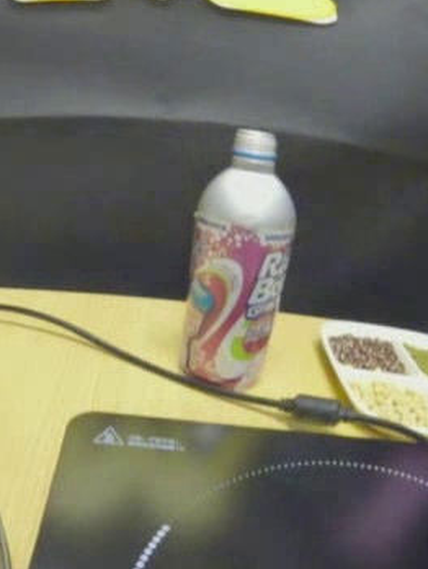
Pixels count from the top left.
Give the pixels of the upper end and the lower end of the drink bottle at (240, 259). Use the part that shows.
(249, 129) and (221, 389)

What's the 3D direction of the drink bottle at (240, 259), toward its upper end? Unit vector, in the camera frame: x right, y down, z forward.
[0.11, -0.98, -0.19]

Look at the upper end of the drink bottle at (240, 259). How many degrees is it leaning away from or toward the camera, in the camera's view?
Toward by 8°

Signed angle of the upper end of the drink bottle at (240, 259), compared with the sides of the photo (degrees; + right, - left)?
6

